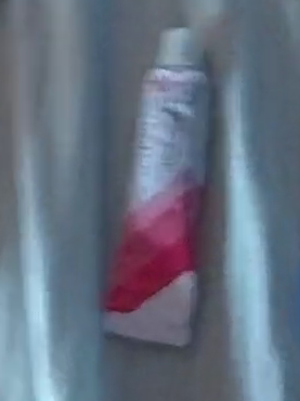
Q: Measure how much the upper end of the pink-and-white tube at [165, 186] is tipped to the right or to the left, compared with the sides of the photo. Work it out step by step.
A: Ends: upper [183, 27]; lower [144, 343]
Result: to the right by 7 degrees
